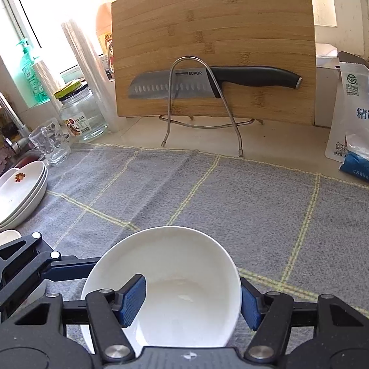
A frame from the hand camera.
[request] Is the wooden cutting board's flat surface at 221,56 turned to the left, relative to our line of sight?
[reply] yes
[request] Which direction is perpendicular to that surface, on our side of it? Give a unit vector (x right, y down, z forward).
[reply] x=-0.55, y=0.32, z=-0.77
